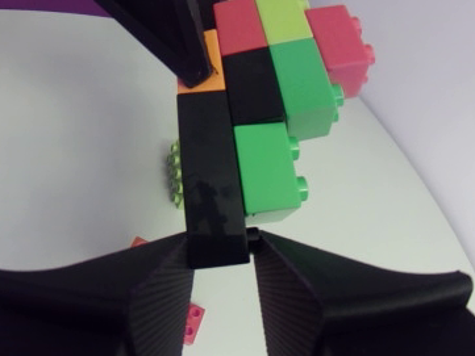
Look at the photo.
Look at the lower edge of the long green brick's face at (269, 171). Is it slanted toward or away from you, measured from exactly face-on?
Toward me.
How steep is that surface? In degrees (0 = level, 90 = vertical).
33 degrees.
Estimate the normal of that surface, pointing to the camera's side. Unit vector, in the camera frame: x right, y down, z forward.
x=0.03, y=-0.29, z=-0.96
